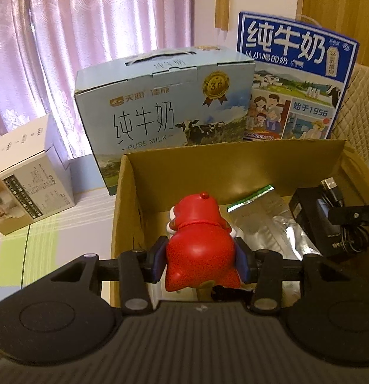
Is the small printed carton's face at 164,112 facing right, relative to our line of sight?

yes

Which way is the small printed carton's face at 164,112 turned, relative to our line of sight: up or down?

down

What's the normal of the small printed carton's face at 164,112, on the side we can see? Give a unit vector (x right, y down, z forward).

(0.38, 0.70, -0.61)

